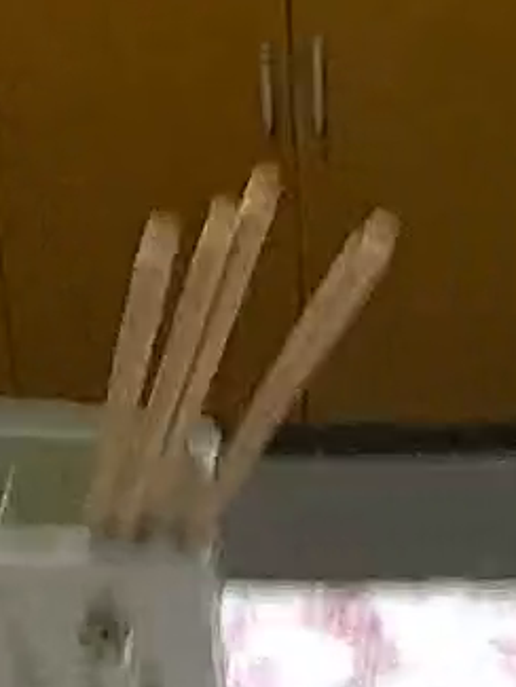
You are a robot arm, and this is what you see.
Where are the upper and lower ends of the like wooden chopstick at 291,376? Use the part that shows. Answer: 390,214 and 190,534
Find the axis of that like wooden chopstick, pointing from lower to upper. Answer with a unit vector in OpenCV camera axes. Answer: x=0.36, y=-0.63, z=-0.69
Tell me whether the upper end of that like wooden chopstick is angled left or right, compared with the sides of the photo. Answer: right
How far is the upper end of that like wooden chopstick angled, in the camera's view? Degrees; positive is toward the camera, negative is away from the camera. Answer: 45
